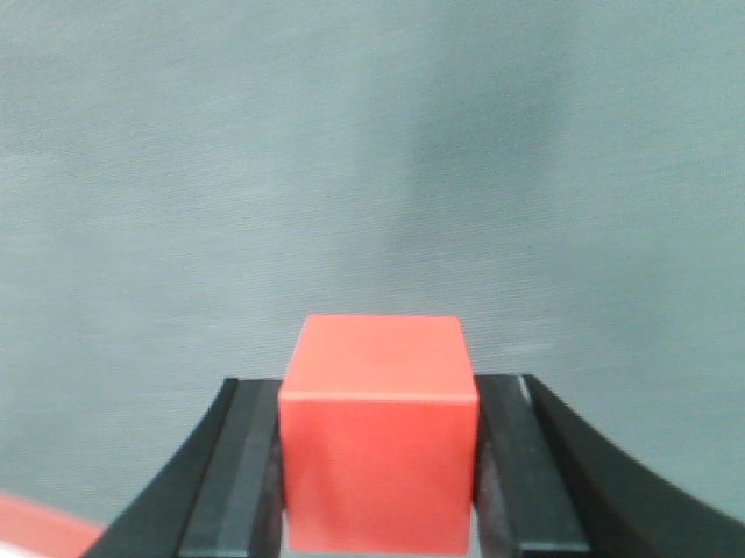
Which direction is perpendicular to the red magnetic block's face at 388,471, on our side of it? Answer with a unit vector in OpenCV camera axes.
x=-0.03, y=0.43, z=-0.90
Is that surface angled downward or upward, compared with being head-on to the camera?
down
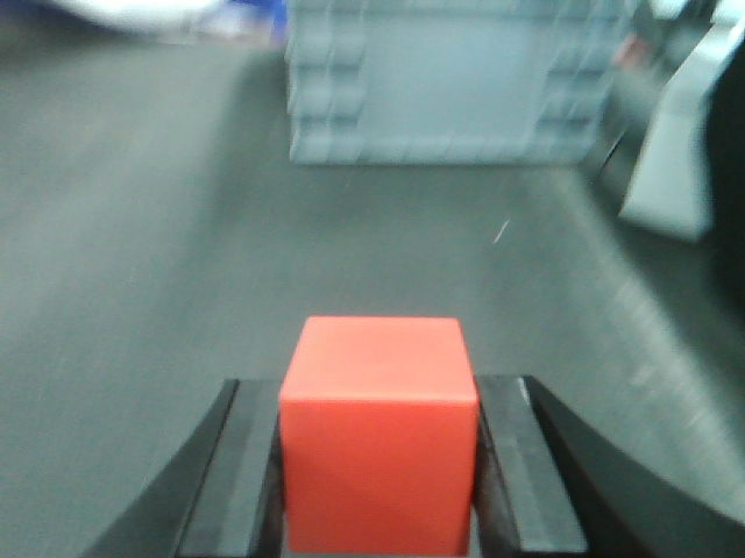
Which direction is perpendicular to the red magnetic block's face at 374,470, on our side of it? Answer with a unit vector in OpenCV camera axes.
x=-0.03, y=0.33, z=-0.94
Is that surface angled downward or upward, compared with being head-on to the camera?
down
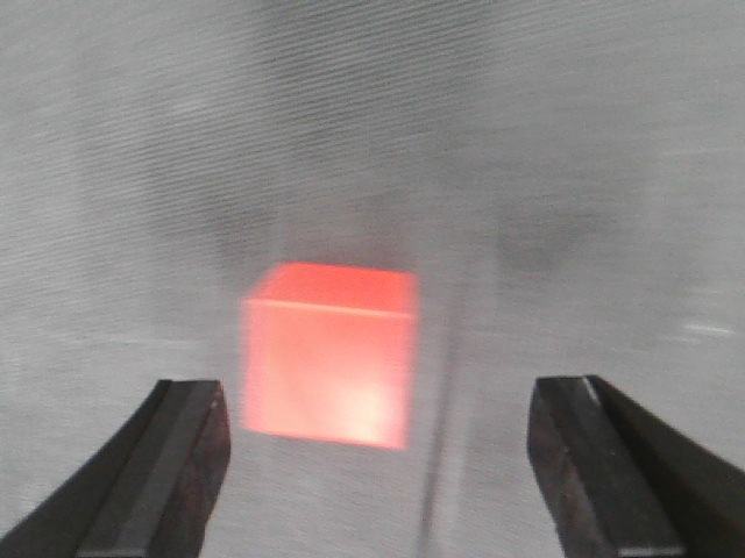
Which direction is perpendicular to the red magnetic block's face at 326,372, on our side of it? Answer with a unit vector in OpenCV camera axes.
x=-0.08, y=0.23, z=-0.97
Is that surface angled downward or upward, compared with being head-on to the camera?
down
